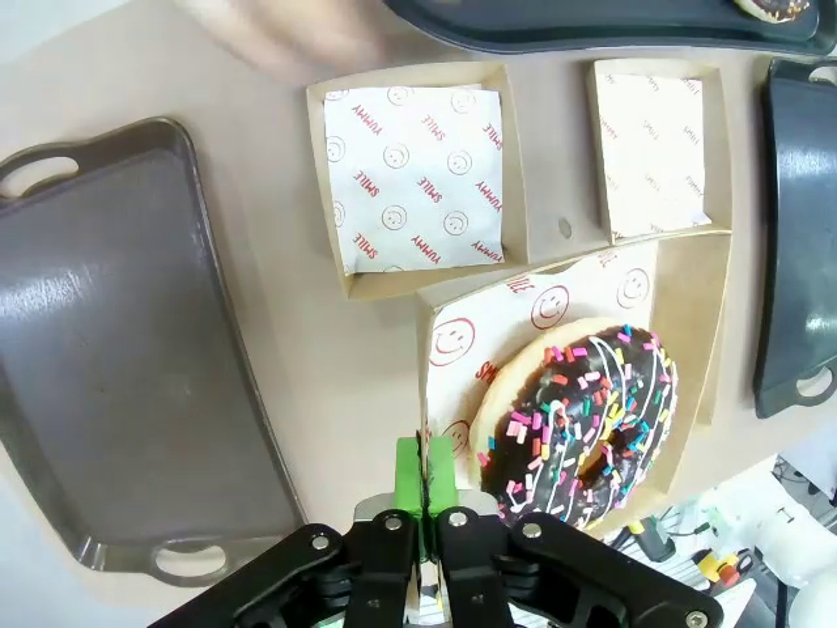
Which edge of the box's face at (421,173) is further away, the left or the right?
the right edge
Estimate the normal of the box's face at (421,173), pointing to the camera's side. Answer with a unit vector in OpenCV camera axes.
x=0.14, y=0.32, z=-0.94
